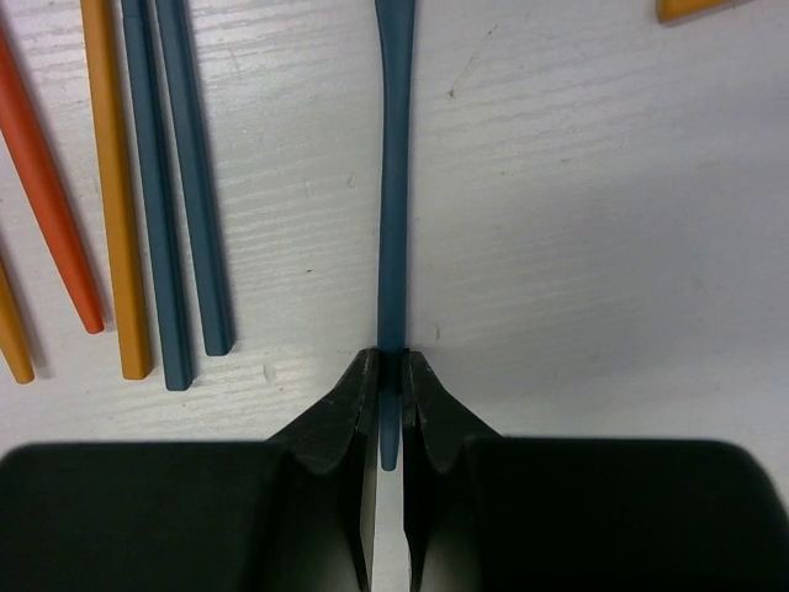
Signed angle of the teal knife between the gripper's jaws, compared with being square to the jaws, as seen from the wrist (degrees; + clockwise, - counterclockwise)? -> 2
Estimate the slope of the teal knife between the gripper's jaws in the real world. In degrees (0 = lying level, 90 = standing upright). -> 1°.
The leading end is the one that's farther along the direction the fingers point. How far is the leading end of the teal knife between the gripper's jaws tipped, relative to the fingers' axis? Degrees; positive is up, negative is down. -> 57
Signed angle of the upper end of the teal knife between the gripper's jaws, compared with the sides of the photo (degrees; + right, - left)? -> 1
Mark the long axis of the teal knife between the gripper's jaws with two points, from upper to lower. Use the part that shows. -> <398, 0> and <392, 350>
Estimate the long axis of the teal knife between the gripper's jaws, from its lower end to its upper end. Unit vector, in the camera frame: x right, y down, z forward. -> x=0.02, y=-0.96, z=-0.27
